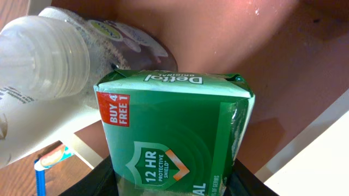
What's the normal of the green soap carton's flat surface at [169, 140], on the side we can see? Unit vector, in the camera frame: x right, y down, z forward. [-0.08, 0.35, -0.93]
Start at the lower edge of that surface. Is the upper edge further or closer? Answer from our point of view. Closer
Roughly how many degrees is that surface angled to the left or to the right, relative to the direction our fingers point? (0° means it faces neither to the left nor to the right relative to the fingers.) Left by 5 degrees
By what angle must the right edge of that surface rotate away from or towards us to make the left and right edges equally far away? Turn it away from us by 7 degrees
